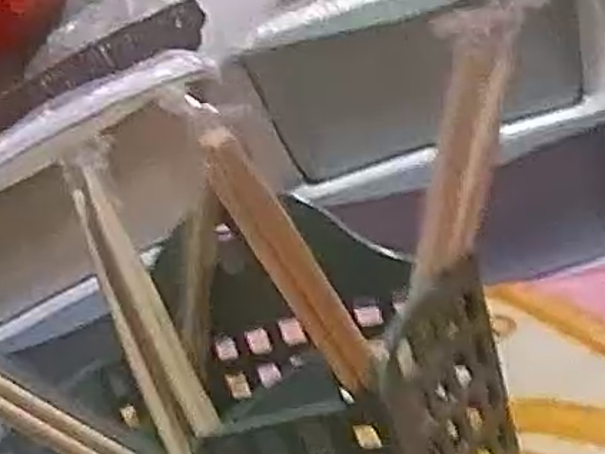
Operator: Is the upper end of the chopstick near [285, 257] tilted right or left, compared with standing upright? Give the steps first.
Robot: Ends: upper [204, 129]; lower [368, 386]
Axis, lower to upper (right, down, forward): x=-0.44, y=-0.72, z=-0.54
Up: x=-0.34, y=-0.94, z=-0.10
Result: left
